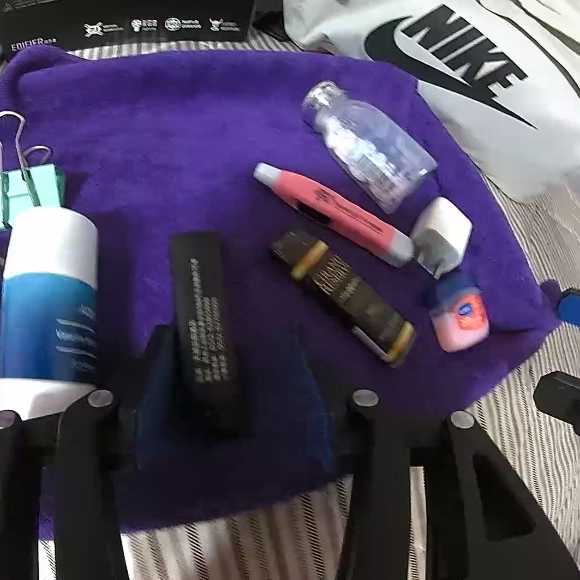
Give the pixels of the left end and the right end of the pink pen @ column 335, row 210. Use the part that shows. column 256, row 167 and column 412, row 258
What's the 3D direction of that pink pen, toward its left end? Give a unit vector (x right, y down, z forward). [-0.86, -0.50, -0.09]
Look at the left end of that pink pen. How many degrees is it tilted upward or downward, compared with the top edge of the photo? Up by 30 degrees.
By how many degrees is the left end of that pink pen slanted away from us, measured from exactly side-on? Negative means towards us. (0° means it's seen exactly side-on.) -6
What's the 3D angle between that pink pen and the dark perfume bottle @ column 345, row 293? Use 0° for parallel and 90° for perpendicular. 14 degrees.
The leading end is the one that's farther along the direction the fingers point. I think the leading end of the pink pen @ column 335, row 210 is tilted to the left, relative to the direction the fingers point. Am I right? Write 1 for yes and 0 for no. 1
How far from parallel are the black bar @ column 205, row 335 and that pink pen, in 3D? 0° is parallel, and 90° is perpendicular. 51 degrees.
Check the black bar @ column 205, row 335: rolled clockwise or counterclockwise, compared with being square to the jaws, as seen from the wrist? CCW.
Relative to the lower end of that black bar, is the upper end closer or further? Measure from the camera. Further.
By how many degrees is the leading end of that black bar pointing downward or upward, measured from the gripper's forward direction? Up by 50 degrees.
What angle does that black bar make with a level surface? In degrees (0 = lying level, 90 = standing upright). 1 degree.
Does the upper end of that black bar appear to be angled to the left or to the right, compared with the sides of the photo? Left.
